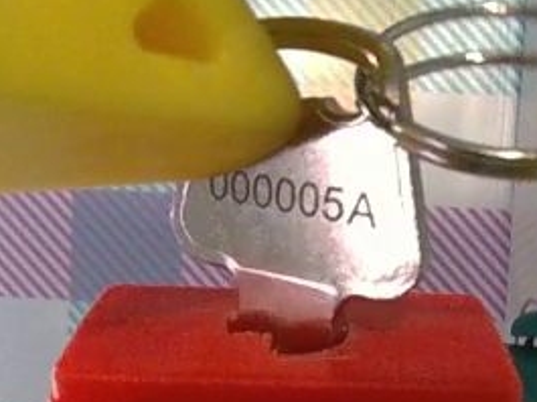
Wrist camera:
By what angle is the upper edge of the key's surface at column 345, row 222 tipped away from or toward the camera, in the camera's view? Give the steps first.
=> Normal (right, down, forward): [-0.04, 0.13, -0.99]
Result: toward the camera by 9°
